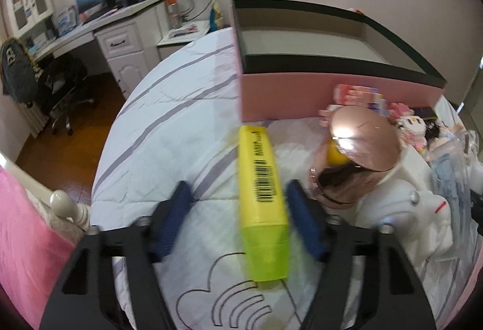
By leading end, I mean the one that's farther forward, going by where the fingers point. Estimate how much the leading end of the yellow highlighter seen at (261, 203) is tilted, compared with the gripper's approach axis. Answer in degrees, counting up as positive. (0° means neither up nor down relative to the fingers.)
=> 34
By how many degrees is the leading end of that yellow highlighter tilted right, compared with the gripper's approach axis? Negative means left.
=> -4
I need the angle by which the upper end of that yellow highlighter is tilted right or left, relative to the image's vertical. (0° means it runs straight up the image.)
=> 8° left
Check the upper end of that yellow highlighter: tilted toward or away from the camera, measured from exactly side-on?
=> away
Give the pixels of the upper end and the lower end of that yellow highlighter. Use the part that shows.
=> (249, 125) and (270, 280)
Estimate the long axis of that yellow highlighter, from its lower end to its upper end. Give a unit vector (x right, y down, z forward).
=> x=-0.08, y=-0.85, z=0.52
